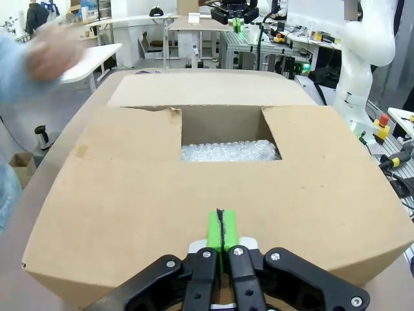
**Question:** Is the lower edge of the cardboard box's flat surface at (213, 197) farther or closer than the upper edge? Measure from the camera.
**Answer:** Closer

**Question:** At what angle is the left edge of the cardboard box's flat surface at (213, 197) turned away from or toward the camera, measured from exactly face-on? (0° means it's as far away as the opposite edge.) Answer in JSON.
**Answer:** {"direction": "toward", "degrees": 6}

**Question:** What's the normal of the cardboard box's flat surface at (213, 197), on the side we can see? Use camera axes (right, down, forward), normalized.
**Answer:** x=0.07, y=-0.78, z=-0.62

